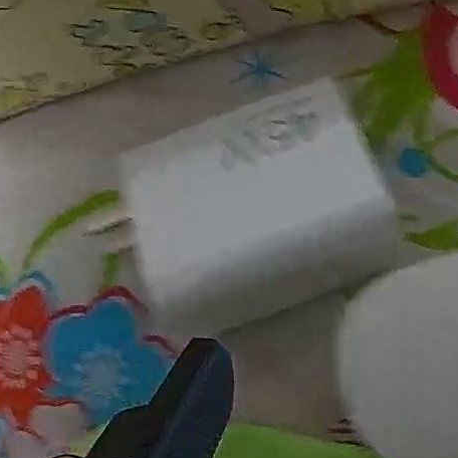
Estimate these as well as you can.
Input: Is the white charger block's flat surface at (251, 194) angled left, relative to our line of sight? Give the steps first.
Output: Normal (right, down, forward): [-0.26, -0.41, -0.87]
Result: yes
